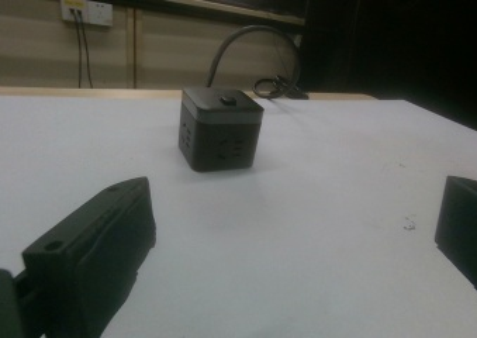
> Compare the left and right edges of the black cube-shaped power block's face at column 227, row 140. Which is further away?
The right edge.
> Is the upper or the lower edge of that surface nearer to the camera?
The upper edge.
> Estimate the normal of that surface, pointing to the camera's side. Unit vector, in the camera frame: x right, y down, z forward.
[0.37, 0.52, -0.77]
